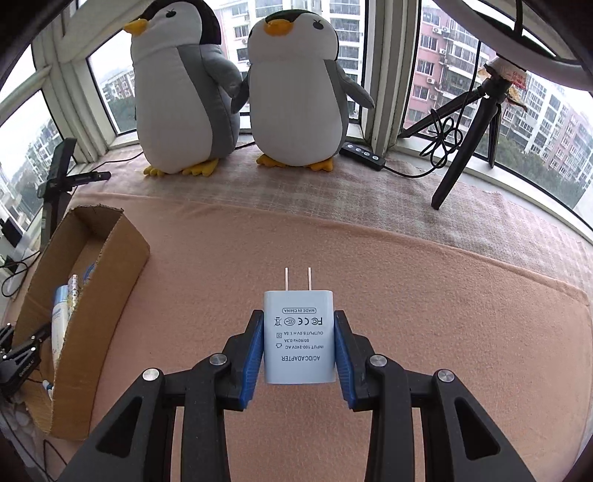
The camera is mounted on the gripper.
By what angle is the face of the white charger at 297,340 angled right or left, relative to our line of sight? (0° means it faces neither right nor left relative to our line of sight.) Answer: 1 degree right.
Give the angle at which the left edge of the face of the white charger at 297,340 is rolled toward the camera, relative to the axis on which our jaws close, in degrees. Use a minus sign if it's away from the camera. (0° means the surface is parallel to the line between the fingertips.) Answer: 1
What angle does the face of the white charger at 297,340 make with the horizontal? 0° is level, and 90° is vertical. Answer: 11 degrees.
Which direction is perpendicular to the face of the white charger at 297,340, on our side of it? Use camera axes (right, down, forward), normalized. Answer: (0.02, -0.43, -0.90)
